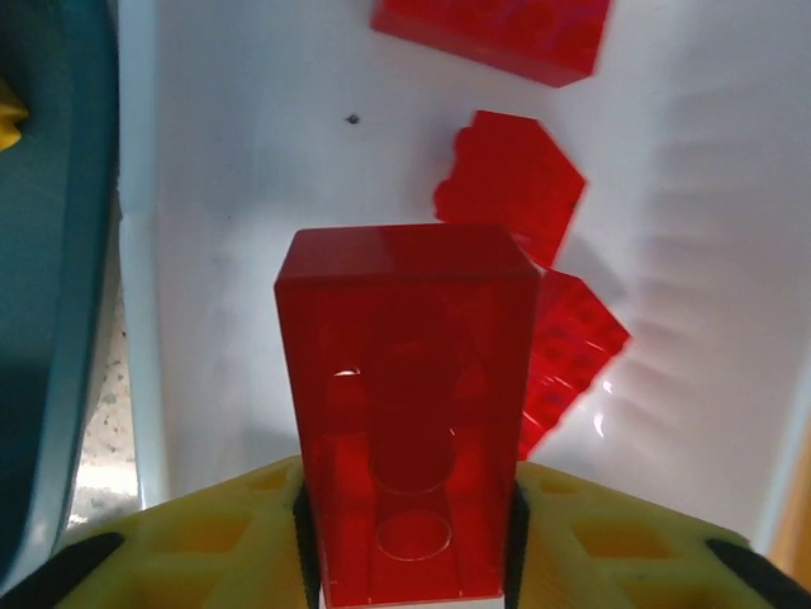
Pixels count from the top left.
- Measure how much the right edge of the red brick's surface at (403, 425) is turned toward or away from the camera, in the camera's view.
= 5 degrees away from the camera
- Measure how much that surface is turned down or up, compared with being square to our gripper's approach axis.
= 4 degrees up
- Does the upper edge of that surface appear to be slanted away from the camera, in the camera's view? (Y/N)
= N
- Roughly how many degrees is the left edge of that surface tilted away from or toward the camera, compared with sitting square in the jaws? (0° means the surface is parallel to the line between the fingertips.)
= 5 degrees toward the camera
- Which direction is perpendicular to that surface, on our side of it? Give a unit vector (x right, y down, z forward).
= x=0.07, y=0.39, z=-0.92
